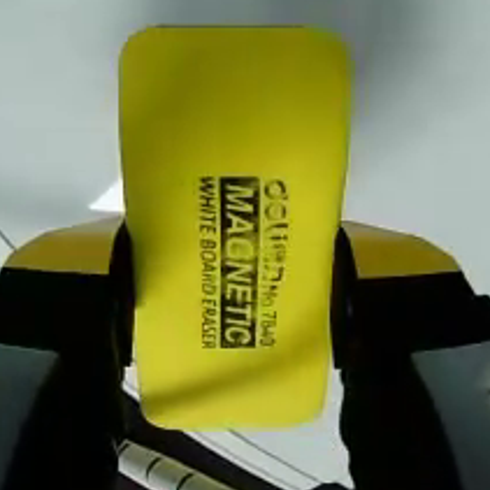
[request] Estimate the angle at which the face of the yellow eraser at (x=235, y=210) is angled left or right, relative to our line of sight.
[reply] 2° right
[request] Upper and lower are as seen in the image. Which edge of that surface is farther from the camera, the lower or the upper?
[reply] lower
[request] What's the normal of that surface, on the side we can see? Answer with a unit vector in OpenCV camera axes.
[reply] [0.04, 0.37, -0.93]
